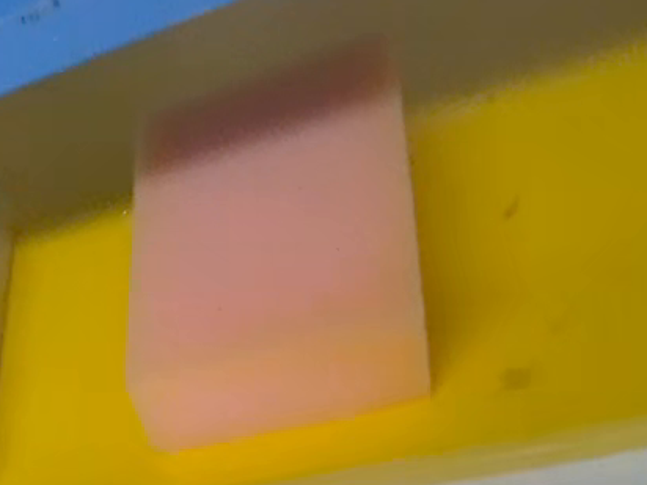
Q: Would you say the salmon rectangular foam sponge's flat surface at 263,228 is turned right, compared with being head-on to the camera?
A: No.
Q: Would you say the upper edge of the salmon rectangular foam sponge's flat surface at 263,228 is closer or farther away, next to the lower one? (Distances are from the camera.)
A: Farther away.
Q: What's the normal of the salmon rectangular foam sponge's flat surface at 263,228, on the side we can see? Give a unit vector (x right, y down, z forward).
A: (-0.21, -0.70, -0.68)
